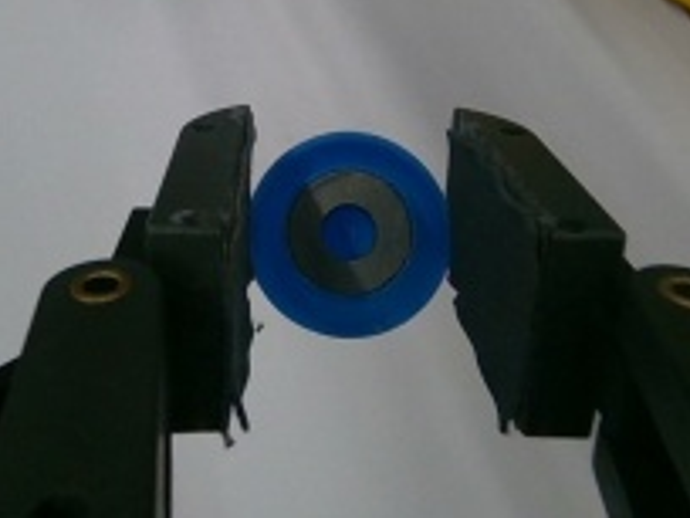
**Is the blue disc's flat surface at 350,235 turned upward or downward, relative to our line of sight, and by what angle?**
downward by 2 degrees

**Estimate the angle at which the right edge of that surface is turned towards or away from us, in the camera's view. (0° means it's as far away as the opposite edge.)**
away from us by 2 degrees

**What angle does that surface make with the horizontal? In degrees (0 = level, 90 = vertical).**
20 degrees

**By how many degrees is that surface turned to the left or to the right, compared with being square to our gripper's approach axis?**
to the left by 4 degrees

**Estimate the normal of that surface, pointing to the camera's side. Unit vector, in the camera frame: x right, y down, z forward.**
(0.03, 0.06, -1.00)

